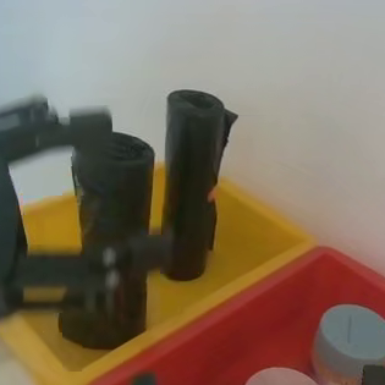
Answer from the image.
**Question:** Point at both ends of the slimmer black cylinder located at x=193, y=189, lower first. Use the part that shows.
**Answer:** x=187, y=281 and x=199, y=91

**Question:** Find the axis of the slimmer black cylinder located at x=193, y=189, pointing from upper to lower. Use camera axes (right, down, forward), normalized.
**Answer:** [-0.06, 0.85, 0.52]

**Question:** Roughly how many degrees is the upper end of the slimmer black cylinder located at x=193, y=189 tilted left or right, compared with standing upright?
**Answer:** 0 deg.

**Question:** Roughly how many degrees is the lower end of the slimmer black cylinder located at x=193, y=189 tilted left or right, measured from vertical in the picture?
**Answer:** Left by 4 deg.

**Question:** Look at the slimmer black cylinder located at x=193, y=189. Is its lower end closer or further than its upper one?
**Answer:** Further.

